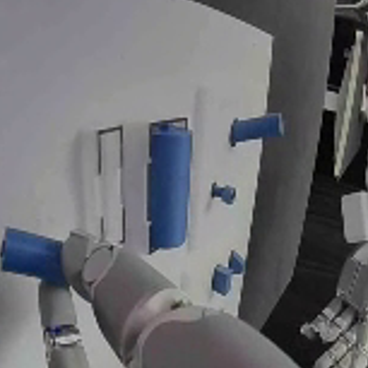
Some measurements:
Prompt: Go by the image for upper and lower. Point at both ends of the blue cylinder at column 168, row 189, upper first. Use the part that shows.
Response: column 172, row 125 and column 164, row 252

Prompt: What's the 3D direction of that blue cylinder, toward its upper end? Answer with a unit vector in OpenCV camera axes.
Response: [0.10, -0.97, -0.23]

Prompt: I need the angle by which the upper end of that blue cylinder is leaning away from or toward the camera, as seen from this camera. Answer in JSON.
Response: {"direction": "toward", "degrees": 15}

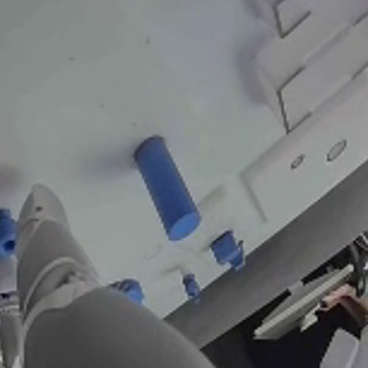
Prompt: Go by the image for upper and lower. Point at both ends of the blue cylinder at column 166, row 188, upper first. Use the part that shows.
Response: column 145, row 142 and column 187, row 235

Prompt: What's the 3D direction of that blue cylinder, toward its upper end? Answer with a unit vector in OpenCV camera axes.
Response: [-0.44, -0.73, 0.53]

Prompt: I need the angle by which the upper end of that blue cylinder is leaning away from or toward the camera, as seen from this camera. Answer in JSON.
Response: {"direction": "away", "degrees": 33}

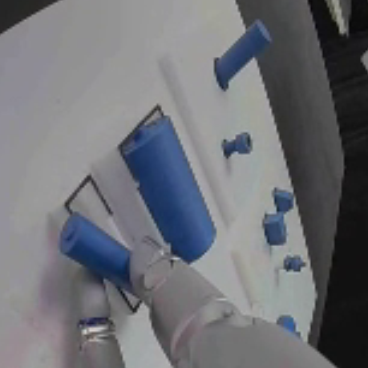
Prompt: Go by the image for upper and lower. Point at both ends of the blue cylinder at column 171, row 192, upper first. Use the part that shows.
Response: column 140, row 128 and column 201, row 255

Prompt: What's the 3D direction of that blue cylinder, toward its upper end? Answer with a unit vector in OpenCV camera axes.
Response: [-0.48, -0.83, -0.28]

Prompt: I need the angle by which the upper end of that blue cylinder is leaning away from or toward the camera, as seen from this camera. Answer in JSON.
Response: {"direction": "toward", "degrees": 17}

